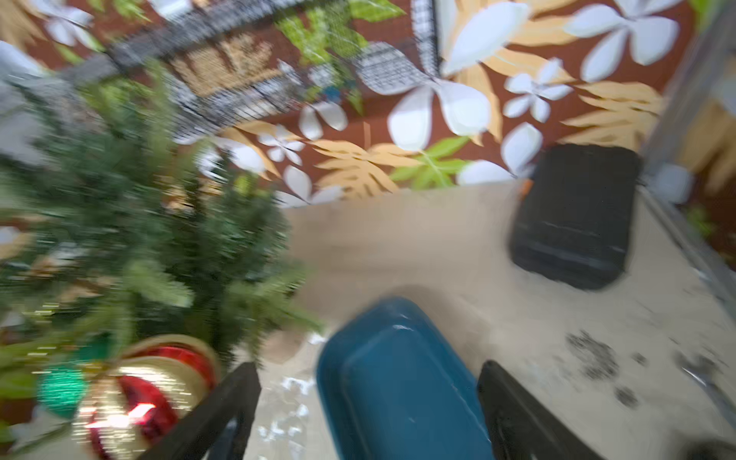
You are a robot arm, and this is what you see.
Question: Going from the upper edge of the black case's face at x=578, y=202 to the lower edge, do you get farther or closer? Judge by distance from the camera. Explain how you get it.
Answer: Normal (right, down, forward): x=-0.27, y=-0.65, z=-0.71
Result: closer

